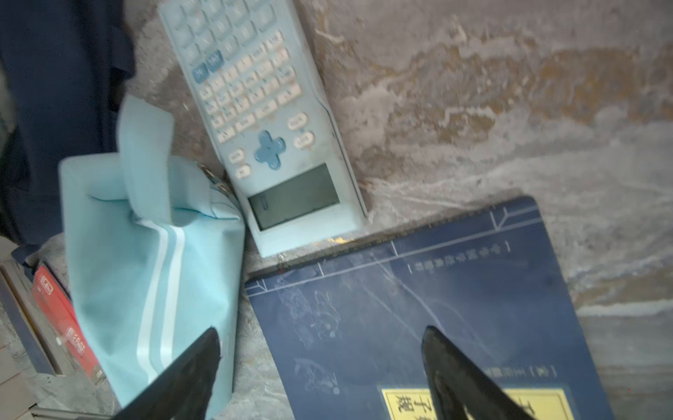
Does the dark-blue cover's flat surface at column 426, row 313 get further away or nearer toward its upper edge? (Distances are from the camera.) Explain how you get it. Normal (right, down, forward): [-0.31, 0.21, -0.93]
Result: Nearer.
